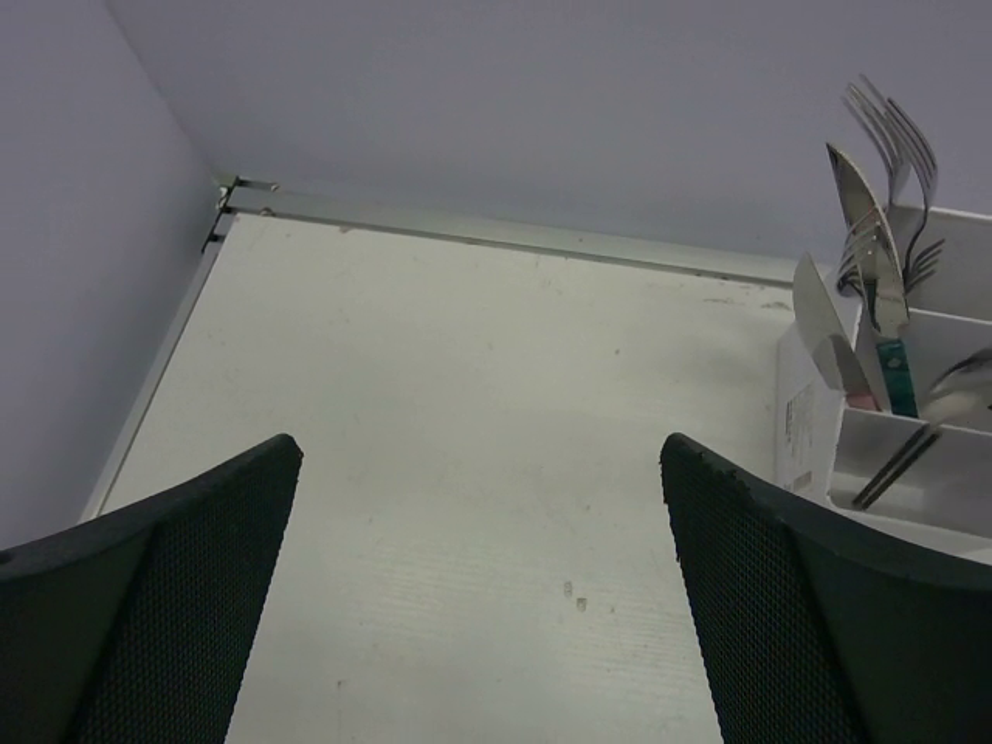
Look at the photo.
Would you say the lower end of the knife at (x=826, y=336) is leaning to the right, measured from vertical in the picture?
Yes.
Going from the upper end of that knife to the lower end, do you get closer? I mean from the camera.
No.
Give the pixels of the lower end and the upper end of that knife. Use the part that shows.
(x=862, y=414) and (x=791, y=261)
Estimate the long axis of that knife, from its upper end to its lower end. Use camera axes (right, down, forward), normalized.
[0.60, 0.47, 0.65]
